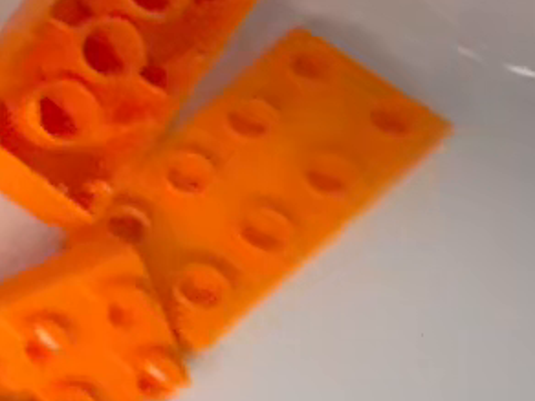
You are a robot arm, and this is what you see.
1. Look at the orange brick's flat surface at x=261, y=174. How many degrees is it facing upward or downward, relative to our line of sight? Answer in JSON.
{"direction": "up", "degrees": 21}
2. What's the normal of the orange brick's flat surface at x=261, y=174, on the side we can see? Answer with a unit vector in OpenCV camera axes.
[0.31, -0.32, -0.90]
